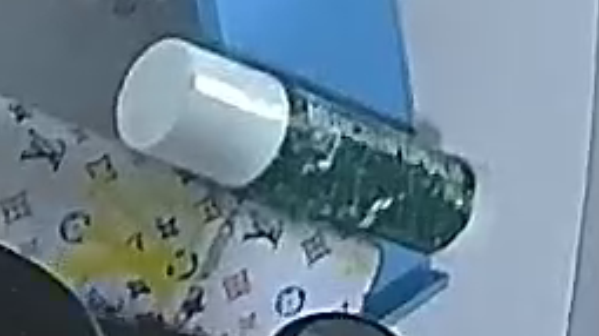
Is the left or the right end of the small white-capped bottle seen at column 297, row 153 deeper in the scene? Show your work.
Ends: left column 122, row 83; right column 471, row 219
Axis, right to left (right, down, forward): (-0.74, -0.30, -0.60)
Result: Right.
